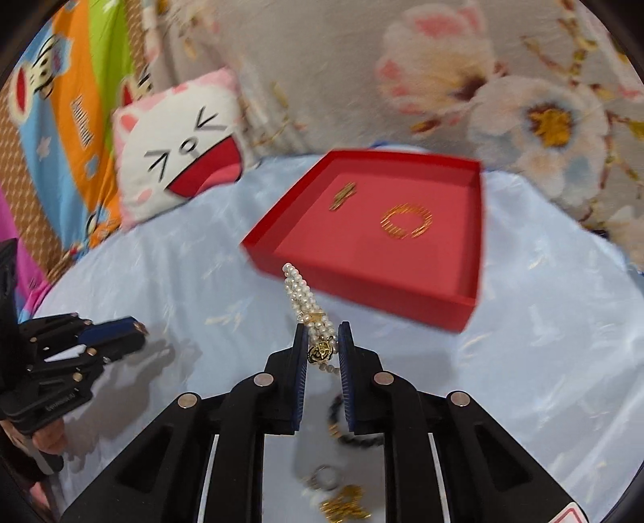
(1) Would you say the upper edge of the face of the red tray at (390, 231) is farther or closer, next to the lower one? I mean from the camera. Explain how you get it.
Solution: Normal (right, down, forward): (-0.24, -0.65, -0.72)
Result: farther
